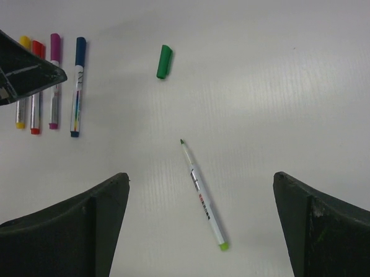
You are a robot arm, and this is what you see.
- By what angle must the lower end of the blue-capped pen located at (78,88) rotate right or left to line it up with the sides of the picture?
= turn it 4 deg right
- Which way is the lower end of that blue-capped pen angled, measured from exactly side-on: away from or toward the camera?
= toward
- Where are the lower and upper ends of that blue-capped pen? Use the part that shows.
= (74,137) and (82,37)
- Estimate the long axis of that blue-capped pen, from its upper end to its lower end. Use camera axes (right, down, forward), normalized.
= [-0.02, 0.98, -0.17]
